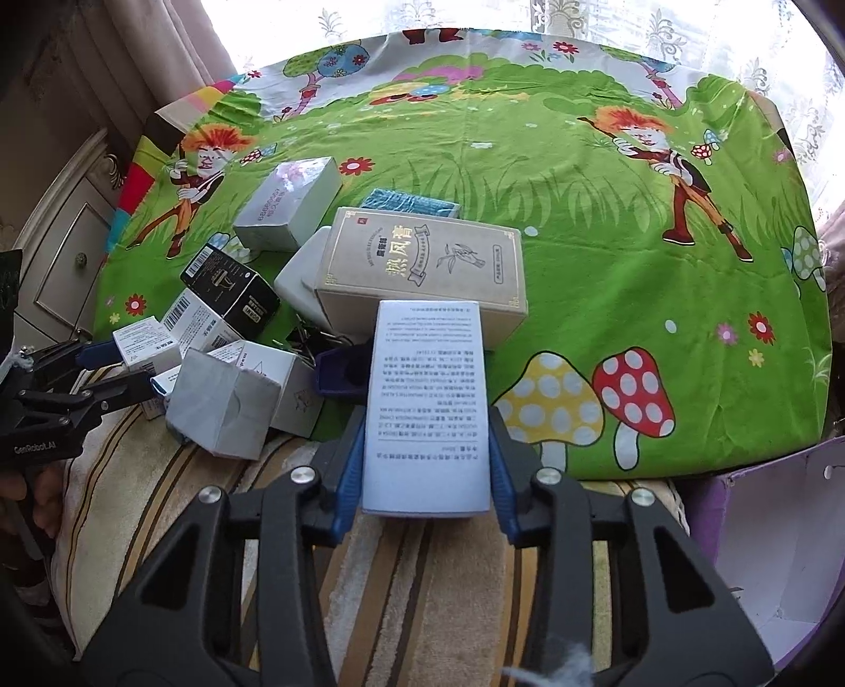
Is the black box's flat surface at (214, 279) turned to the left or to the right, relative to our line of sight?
left
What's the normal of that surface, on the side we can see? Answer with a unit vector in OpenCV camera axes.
(-0.13, -0.39, -0.91)
